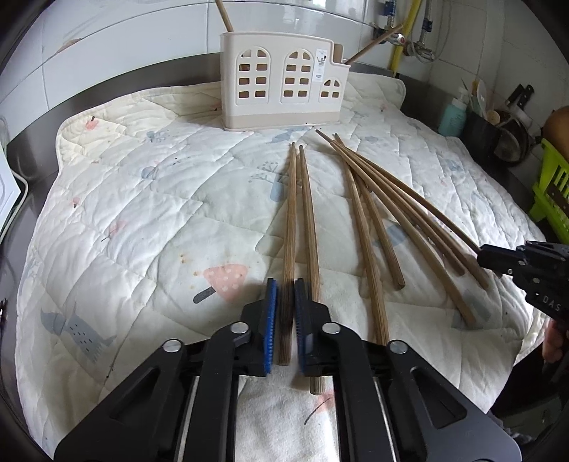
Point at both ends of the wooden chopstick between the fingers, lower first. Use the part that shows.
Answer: (283, 365) and (294, 143)
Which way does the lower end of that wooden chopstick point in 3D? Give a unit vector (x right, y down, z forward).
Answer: x=-0.05, y=0.75, z=-0.66
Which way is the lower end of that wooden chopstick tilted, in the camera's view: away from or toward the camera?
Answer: toward
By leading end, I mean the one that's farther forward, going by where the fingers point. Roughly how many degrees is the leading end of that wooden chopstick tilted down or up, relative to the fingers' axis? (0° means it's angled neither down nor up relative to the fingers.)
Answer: up by 33 degrees
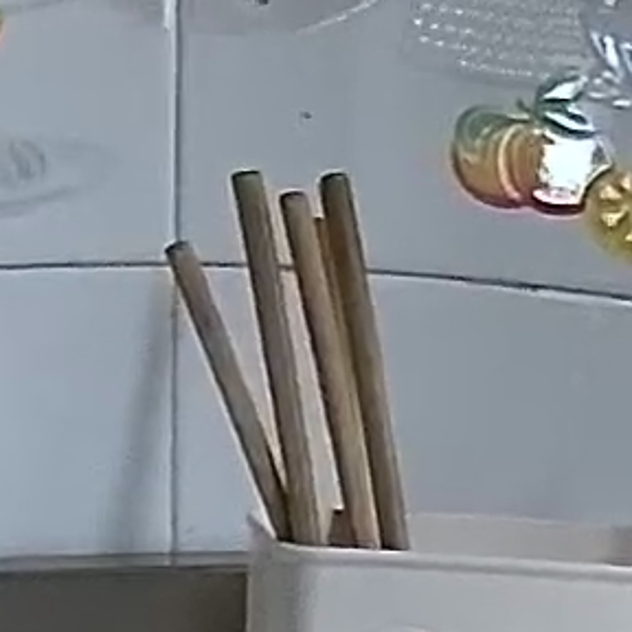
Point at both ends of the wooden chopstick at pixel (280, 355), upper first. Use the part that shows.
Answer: (251, 170) and (306, 541)
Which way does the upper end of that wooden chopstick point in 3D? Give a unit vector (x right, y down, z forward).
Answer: x=-0.11, y=-0.96, z=-0.27
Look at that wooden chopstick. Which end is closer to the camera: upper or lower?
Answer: upper
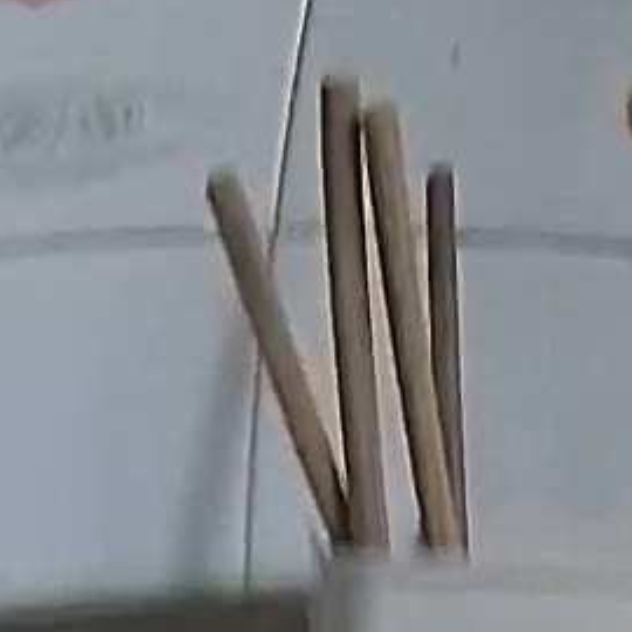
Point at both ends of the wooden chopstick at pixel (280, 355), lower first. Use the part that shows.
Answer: (346, 539) and (218, 173)
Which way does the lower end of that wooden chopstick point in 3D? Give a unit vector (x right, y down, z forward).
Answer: x=0.33, y=0.92, z=0.21
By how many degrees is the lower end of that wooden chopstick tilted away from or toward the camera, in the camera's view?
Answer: away by 14 degrees
